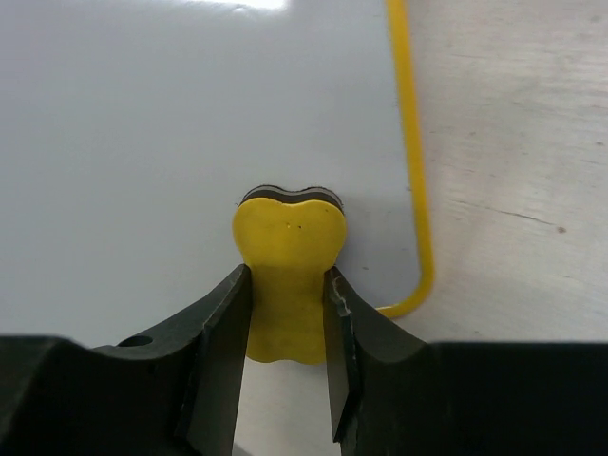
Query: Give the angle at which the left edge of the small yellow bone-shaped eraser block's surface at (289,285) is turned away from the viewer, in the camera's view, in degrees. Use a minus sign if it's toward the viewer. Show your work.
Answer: Normal (right, down, forward): [-0.05, 0.39, -0.92]
Result: 5
